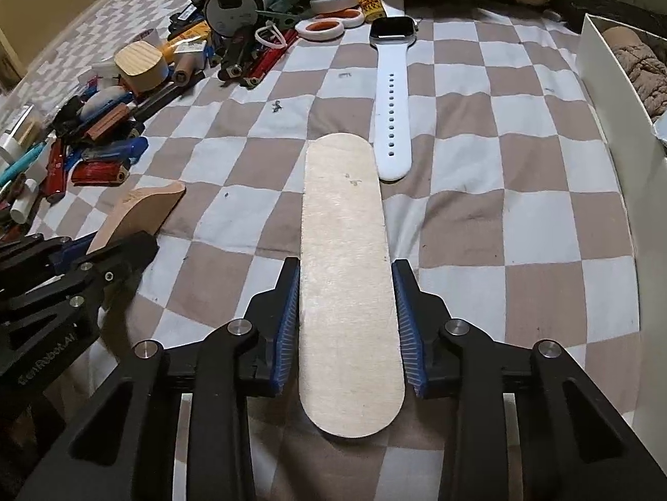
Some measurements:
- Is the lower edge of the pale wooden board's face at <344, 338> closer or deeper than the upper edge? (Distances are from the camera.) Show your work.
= Normal (right, down, forward): [-0.07, -0.46, -0.89]
Result: Closer
